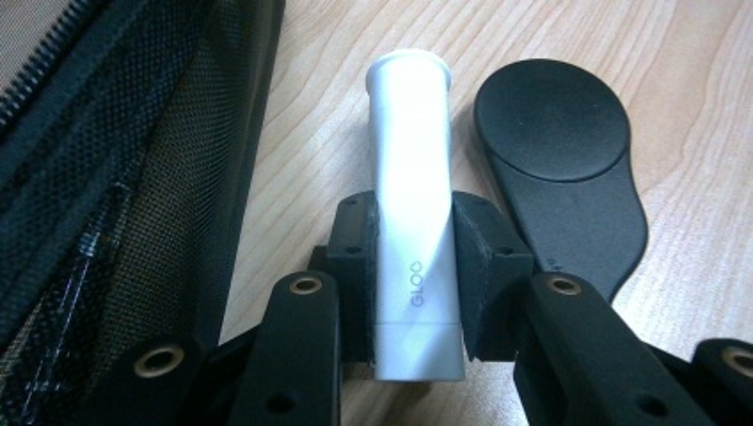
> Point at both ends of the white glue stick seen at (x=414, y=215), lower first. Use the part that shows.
(x=419, y=381) and (x=410, y=50)
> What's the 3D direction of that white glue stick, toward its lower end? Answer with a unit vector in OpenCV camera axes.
(0.00, 0.97, -0.23)
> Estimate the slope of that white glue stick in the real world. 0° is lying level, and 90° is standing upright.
13 degrees
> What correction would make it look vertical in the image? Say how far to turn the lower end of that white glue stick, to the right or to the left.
turn it to the left by 2 degrees
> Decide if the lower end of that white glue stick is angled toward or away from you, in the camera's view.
toward me
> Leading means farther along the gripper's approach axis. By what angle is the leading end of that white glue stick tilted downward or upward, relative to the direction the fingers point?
upward by 59 degrees
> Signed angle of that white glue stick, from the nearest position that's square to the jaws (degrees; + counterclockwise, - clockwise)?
0
